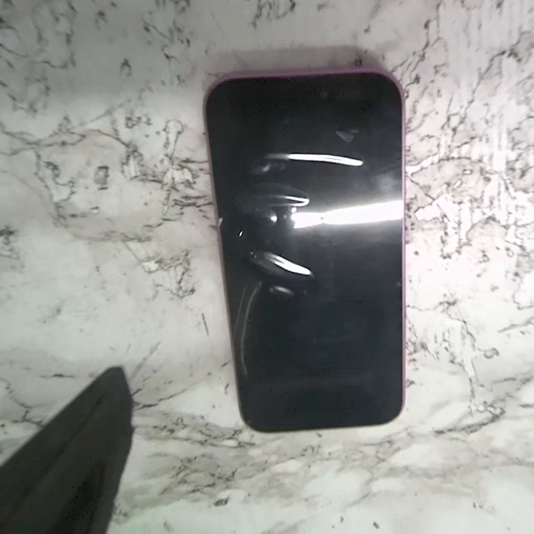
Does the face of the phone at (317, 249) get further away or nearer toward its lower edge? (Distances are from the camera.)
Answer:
Further away.
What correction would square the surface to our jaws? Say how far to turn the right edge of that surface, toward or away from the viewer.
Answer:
Turn it 2° toward the viewer.
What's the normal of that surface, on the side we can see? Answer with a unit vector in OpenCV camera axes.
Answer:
[-0.09, 0.52, -0.85]
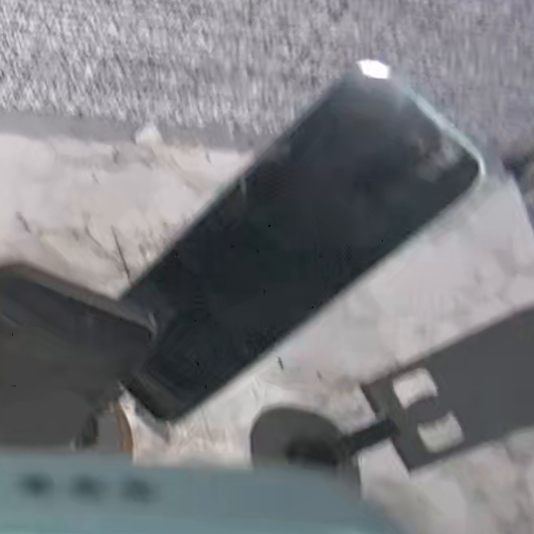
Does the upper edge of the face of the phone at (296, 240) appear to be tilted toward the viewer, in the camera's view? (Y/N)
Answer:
Y
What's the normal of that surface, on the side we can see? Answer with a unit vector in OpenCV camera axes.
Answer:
[0.08, 0.20, -0.98]
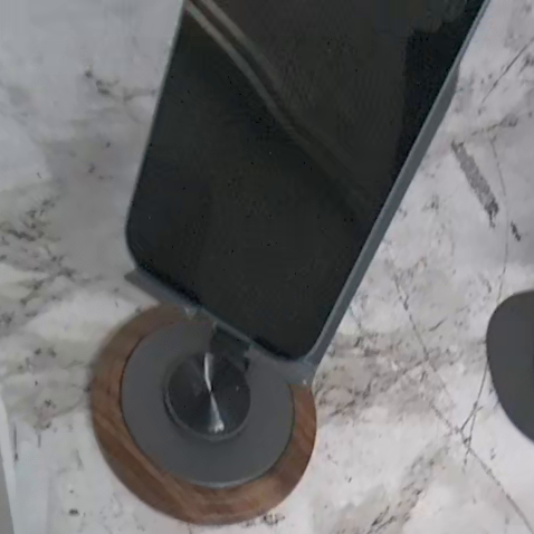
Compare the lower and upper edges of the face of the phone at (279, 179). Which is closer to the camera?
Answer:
The upper edge.
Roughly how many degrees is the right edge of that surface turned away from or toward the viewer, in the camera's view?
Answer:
13° toward the viewer.
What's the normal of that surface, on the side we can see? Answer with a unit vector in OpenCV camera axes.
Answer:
[-0.24, 0.28, -0.93]
